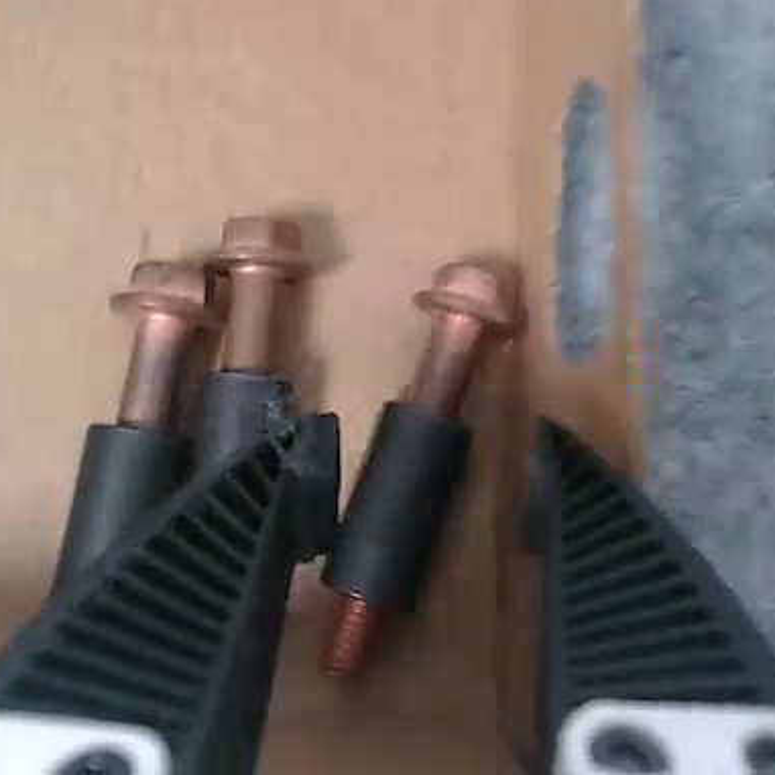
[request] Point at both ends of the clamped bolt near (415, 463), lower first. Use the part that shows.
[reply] (340, 678) and (485, 267)
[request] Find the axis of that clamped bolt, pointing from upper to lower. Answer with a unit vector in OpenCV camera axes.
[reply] (-0.34, 0.92, -0.17)
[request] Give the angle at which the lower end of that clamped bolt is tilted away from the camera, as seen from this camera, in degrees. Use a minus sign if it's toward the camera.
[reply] -7
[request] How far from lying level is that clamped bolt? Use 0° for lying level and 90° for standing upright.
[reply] 2°.
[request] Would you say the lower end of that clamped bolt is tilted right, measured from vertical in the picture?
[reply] Nope.
